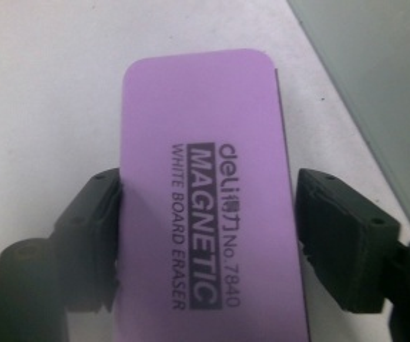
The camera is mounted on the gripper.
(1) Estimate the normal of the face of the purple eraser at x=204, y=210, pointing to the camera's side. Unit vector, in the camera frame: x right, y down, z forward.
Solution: x=-0.05, y=-0.28, z=-0.96
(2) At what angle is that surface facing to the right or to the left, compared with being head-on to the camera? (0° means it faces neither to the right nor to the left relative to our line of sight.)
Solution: Left by 3 degrees.
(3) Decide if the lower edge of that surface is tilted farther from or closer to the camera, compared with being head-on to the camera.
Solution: Closer.
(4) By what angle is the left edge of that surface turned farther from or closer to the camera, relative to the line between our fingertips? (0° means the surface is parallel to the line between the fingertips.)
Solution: Farther by 7 degrees.
